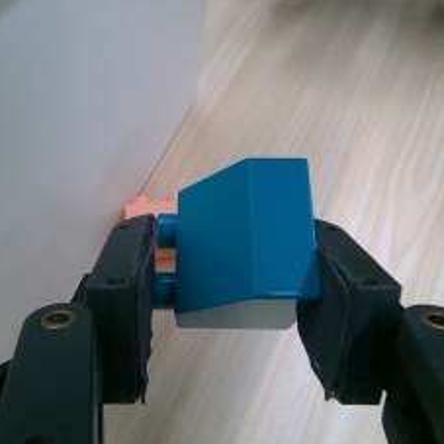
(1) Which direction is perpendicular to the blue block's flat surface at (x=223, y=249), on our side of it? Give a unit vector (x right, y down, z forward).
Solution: (-0.55, -0.27, -0.79)
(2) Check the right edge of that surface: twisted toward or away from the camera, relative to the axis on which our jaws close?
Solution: Toward.
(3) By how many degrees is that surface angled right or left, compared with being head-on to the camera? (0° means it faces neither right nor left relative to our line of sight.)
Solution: 34 degrees left.
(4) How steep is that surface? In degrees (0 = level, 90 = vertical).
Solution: 40 degrees.
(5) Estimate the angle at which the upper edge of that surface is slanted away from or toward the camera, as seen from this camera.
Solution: 15 degrees away.
